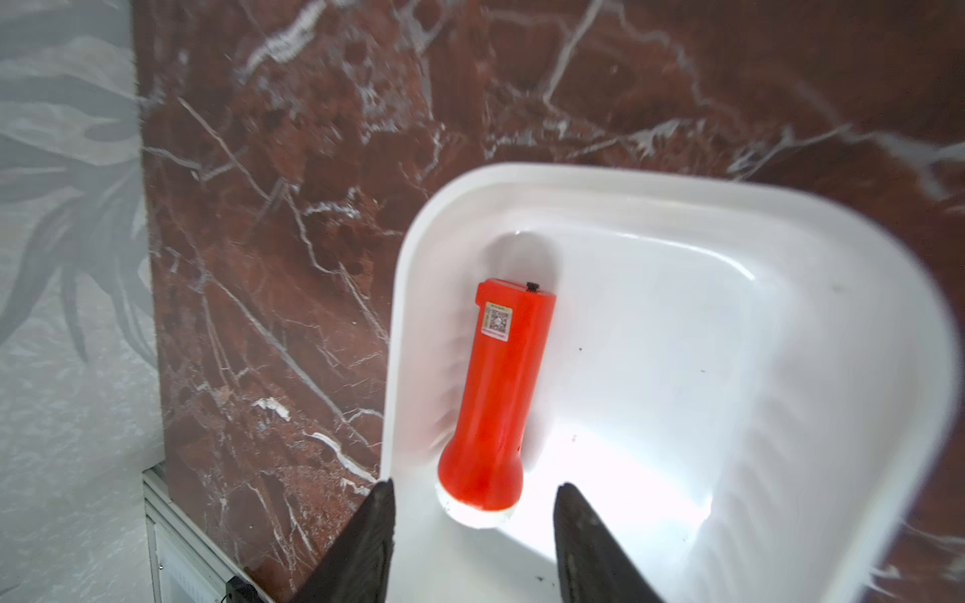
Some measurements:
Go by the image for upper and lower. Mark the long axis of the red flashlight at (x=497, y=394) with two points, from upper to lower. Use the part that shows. (x=521, y=280) and (x=468, y=526)
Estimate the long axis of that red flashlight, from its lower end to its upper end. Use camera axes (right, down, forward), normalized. [0.20, -0.97, -0.15]
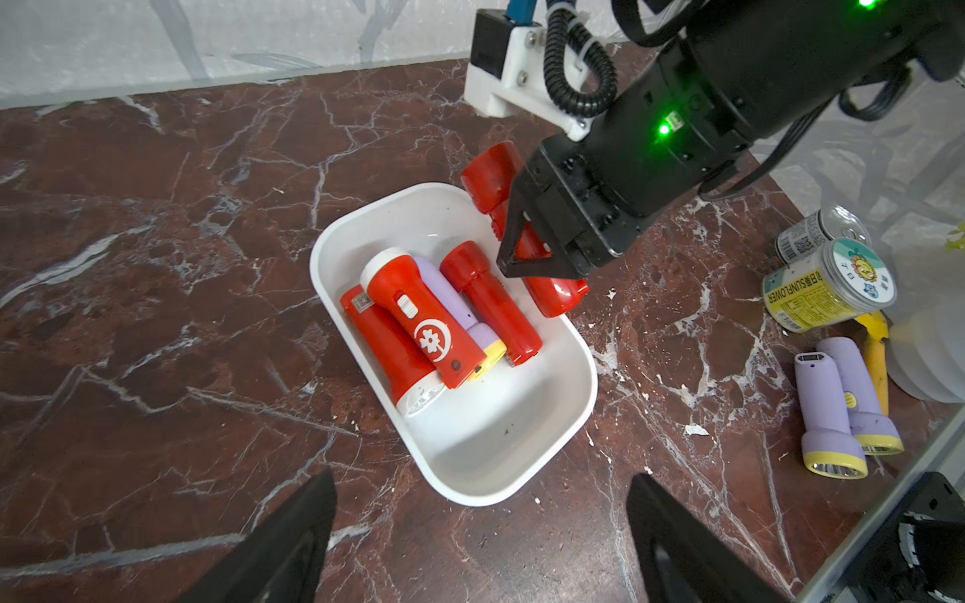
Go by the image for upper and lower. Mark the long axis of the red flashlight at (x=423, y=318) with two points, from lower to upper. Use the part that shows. (x=472, y=377) and (x=373, y=258)
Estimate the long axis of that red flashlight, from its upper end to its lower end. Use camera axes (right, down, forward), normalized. [0.68, 0.72, -0.14]
